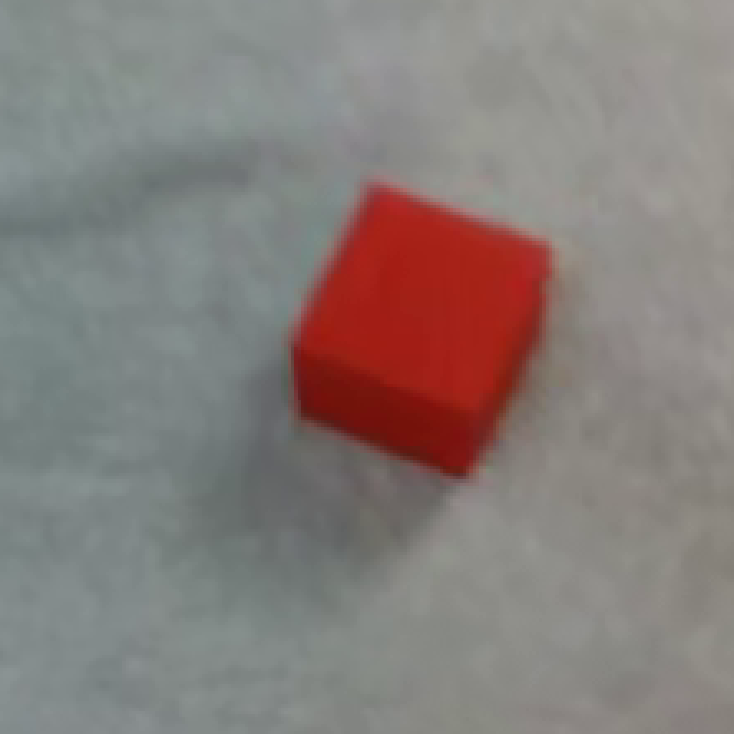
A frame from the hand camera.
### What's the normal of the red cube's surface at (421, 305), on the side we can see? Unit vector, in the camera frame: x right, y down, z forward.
x=0.00, y=-0.39, z=-0.92

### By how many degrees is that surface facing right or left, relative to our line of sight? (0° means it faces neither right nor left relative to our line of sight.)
2 degrees right

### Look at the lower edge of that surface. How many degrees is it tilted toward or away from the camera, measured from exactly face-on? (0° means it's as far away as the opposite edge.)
24 degrees toward

